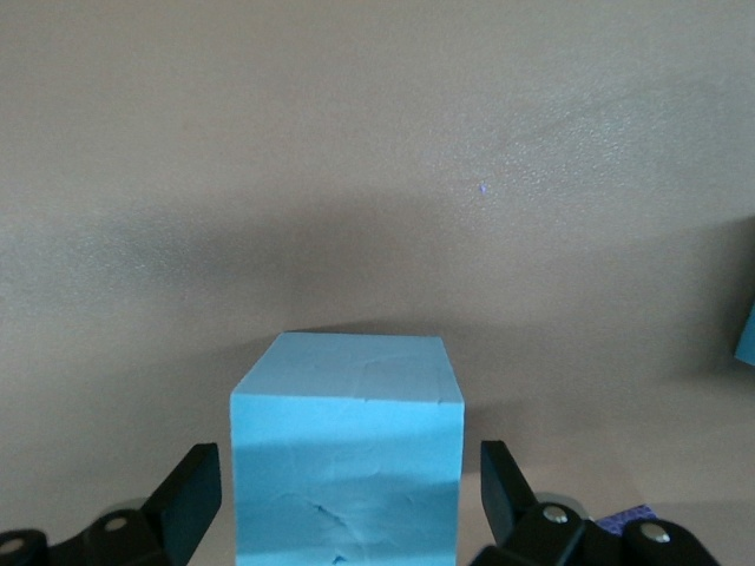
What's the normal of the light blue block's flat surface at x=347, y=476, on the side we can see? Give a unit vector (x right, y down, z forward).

(-0.02, 0.09, -1.00)

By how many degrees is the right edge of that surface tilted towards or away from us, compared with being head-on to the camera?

5° towards

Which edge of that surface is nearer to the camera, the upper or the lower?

upper

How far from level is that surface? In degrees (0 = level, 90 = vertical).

5°

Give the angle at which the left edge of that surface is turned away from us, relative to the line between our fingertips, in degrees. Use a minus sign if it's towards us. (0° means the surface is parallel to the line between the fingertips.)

1

